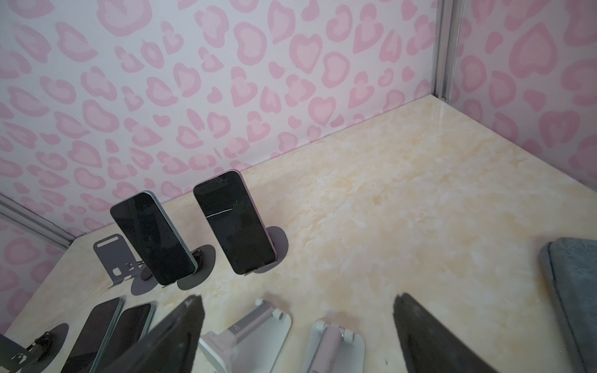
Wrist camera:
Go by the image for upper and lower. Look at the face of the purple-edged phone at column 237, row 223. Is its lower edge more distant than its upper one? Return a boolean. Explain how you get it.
Normal (right, down, forward): (0.06, 0.27, -0.96)
Result: True
